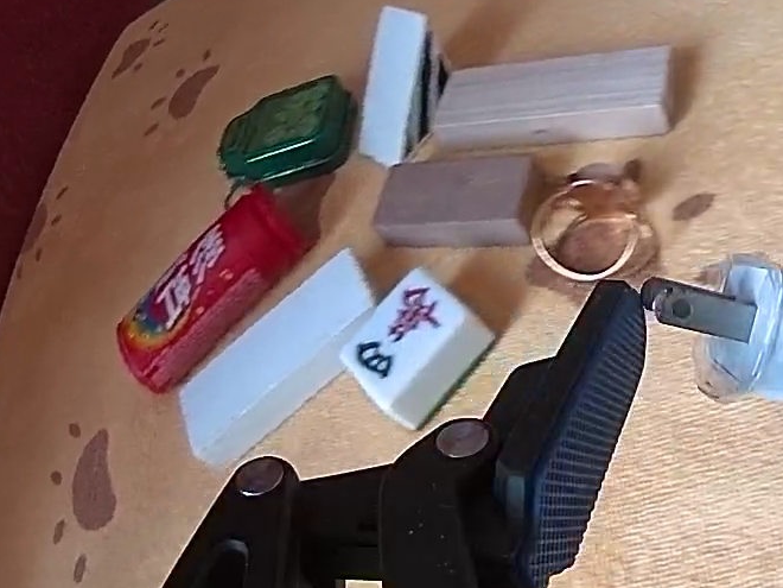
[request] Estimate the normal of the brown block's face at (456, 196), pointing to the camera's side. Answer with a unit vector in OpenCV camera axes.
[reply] [-0.54, -0.46, -0.71]
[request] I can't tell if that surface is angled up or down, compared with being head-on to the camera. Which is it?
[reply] up
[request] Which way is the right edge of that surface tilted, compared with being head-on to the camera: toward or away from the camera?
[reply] toward
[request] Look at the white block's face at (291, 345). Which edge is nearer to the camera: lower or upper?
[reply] lower
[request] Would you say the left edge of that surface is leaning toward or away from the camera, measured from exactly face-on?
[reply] away
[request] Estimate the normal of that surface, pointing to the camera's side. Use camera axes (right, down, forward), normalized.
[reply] [-0.51, -0.47, -0.72]
